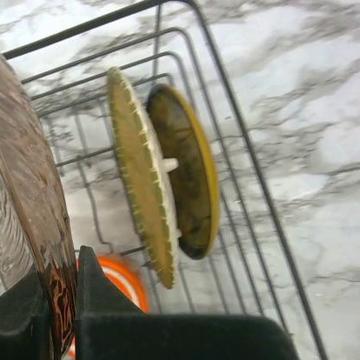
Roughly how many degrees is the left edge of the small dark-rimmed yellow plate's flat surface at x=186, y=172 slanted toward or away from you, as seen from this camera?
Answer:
70 degrees away
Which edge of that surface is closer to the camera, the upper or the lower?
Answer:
upper
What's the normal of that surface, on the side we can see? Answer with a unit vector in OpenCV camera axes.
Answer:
x=-0.92, y=0.22, z=-0.32
